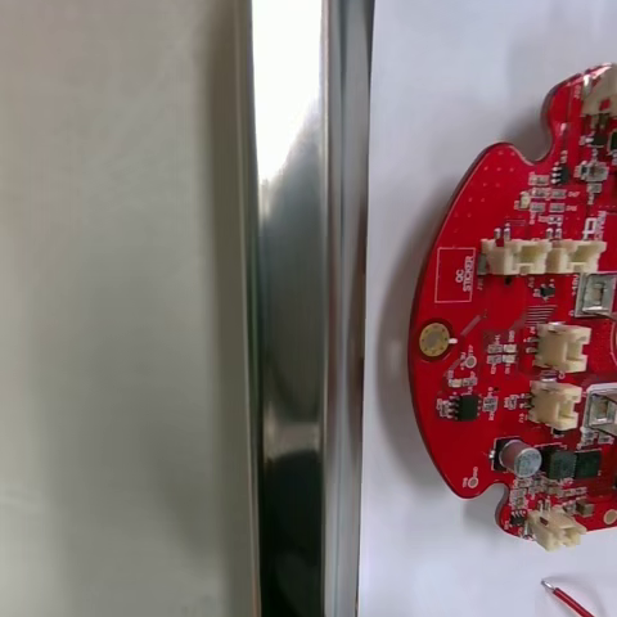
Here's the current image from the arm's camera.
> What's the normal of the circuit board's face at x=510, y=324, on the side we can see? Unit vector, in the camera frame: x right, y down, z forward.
(0.17, 0.09, -0.98)
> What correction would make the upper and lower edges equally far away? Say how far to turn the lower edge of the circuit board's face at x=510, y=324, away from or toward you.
turn it toward me by 9 degrees
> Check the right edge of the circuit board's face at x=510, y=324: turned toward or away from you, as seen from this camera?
away from me
